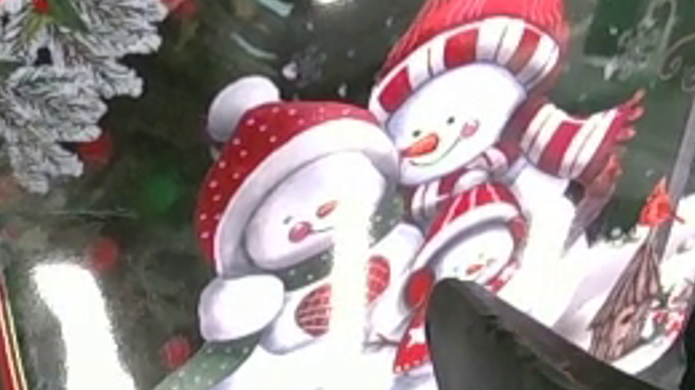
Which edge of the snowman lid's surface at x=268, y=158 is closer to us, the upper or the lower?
the upper edge

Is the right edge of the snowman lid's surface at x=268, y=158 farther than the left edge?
yes

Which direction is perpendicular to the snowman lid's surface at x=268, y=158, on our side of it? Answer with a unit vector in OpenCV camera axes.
(0.55, 0.51, -0.66)

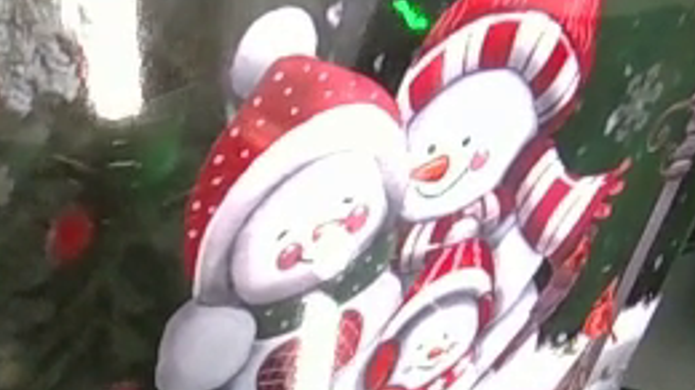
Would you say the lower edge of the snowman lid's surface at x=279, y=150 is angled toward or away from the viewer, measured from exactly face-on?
away from the viewer

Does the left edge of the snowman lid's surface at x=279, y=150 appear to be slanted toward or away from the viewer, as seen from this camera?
toward the viewer

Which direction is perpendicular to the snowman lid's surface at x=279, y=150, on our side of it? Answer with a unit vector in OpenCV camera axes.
(0.70, 0.42, -0.58)

